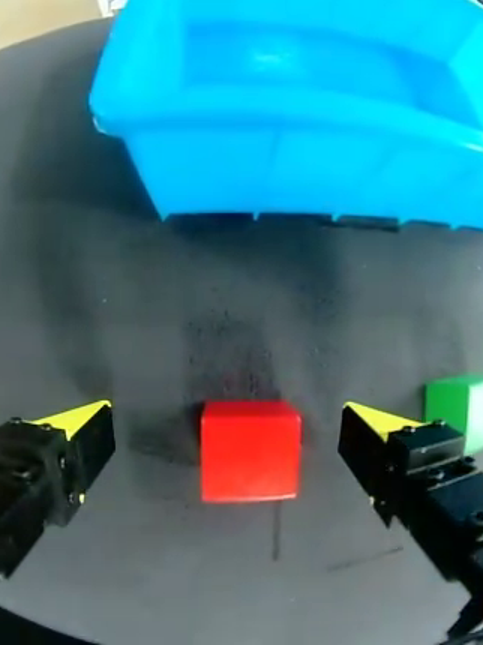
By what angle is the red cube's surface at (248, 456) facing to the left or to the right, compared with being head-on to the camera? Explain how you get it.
Normal (right, down, forward): [0.09, -0.13, -0.99]
Result: to the right by 7 deg
